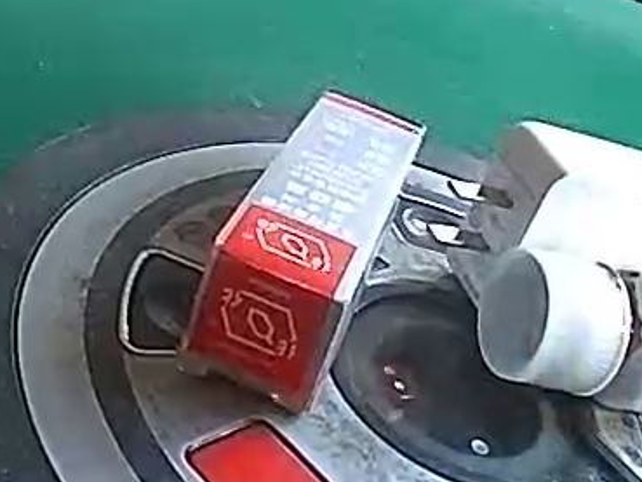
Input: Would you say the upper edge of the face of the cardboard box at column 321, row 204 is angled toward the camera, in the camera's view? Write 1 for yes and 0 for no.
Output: 0
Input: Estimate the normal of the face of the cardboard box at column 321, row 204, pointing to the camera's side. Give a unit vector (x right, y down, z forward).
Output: (0.29, -0.81, -0.51)
